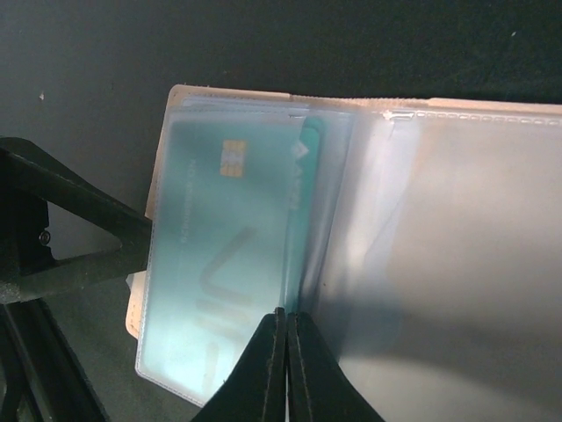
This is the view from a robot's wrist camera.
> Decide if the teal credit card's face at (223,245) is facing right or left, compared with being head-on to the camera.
left
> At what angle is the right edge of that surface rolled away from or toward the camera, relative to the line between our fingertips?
26 degrees toward
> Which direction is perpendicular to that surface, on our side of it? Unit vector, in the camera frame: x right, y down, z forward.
[-0.46, -0.01, -0.89]
